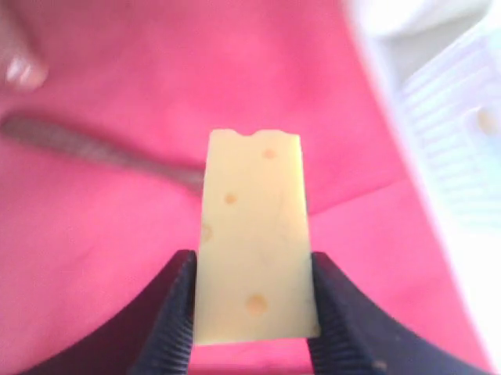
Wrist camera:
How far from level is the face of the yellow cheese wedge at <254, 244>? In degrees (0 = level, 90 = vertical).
29 degrees
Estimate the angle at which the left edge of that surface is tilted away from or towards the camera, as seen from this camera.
away from the camera by 2 degrees
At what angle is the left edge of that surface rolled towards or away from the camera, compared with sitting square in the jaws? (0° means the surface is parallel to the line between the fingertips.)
away from the camera by 4 degrees
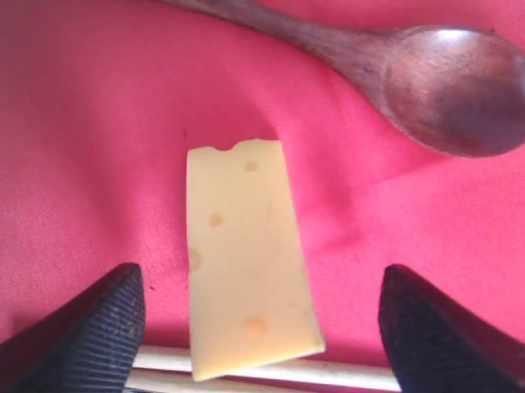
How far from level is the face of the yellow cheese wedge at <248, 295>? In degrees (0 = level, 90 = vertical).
34 degrees
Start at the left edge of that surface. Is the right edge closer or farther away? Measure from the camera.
closer
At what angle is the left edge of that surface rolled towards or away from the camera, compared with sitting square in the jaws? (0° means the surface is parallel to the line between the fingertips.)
away from the camera by 10 degrees
